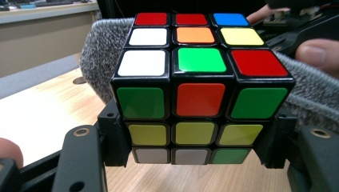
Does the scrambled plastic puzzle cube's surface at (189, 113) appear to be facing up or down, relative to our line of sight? down
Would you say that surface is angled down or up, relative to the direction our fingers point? down
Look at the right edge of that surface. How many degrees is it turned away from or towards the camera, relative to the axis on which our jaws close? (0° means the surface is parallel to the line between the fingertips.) 1 deg towards
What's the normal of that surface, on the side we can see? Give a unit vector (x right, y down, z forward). [-0.02, 0.69, -0.72]
